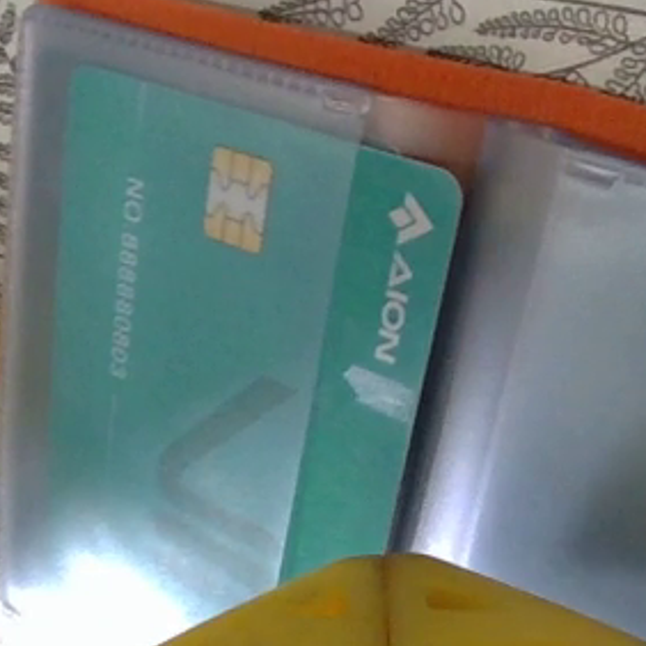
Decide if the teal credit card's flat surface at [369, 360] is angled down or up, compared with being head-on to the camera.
down

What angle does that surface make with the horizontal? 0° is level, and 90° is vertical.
3 degrees

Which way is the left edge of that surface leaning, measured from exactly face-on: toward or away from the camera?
away

